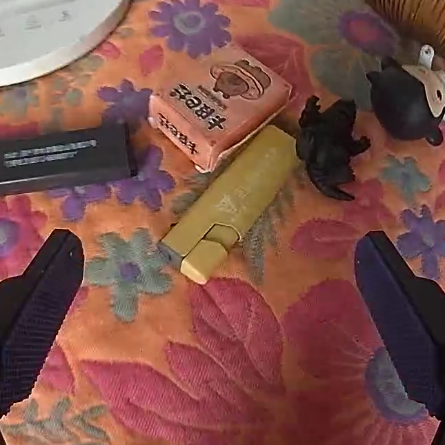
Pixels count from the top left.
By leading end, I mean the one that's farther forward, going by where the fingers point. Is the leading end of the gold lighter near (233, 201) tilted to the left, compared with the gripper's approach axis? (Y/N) N
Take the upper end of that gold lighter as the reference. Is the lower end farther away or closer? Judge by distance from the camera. Closer
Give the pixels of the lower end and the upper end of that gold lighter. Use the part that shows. (176, 267) and (288, 134)
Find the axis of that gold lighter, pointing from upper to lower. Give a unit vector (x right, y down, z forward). (-0.58, 0.70, -0.41)
